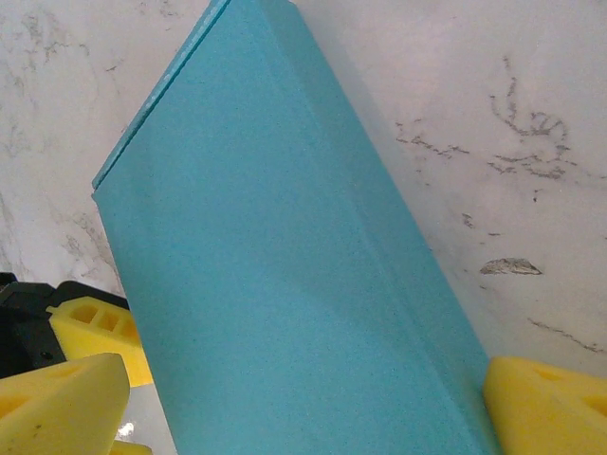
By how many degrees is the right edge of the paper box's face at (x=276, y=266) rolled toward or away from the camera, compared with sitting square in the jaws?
toward by 37°
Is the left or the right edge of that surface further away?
left
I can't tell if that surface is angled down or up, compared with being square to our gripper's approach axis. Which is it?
up
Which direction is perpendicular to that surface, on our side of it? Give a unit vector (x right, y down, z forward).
[-0.61, 0.04, -0.79]
